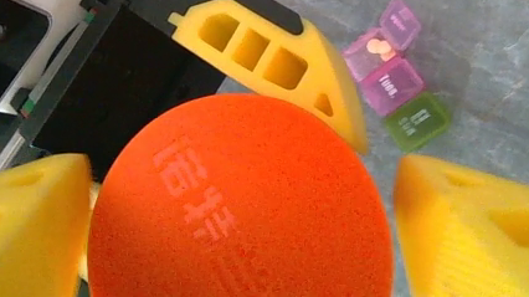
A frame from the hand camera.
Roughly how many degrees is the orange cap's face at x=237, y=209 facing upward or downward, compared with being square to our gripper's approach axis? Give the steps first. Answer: Normal (right, down, forward): x=-0.01, y=0.05, z=-1.00
Fingers: x=-0.04, y=-0.69, z=0.72
Result: up by 41 degrees
